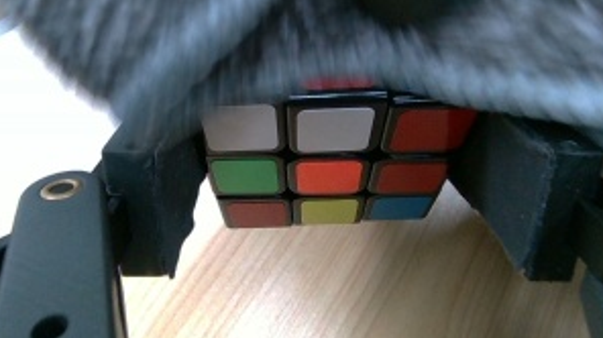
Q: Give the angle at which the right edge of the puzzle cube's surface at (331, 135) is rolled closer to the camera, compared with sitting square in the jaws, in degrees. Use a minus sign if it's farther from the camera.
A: 0
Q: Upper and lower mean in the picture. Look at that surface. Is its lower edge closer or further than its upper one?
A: Further.
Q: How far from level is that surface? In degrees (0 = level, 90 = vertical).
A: 86°.
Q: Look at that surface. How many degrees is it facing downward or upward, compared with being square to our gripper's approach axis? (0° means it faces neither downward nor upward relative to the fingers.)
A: 23° downward.
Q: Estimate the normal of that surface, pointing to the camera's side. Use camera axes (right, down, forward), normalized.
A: (0.03, 0.76, -0.65)
